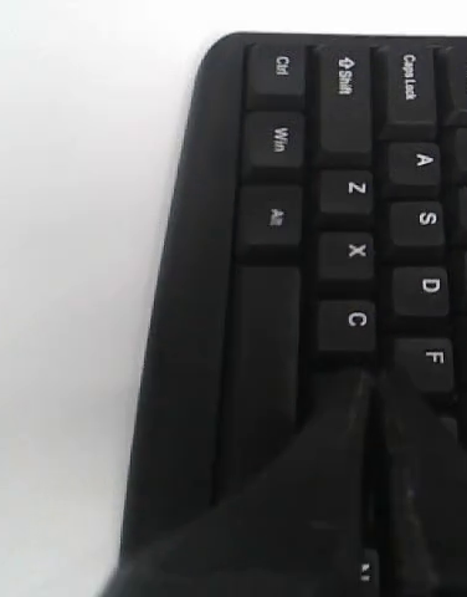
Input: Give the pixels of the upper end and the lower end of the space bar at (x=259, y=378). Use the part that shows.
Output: (x=271, y=265) and (x=246, y=500)
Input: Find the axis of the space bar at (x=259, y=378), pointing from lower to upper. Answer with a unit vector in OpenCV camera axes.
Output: (0.11, -0.95, 0.30)
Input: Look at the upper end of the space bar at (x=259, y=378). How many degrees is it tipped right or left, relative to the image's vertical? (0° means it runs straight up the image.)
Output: 6° right
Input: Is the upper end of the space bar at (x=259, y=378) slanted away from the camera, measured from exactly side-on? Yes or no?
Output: yes
